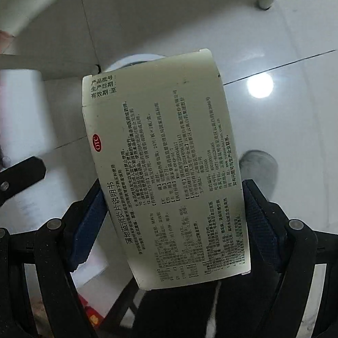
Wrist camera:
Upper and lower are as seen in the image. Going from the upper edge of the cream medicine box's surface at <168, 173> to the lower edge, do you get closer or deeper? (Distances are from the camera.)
deeper
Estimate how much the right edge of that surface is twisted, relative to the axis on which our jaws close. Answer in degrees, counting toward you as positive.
0
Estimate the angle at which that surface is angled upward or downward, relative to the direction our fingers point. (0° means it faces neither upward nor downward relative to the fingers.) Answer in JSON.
{"direction": "up", "degrees": 13}
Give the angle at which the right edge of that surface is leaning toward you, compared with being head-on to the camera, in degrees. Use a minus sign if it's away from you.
2
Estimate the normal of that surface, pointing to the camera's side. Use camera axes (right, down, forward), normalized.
[-0.03, 0.22, -0.97]
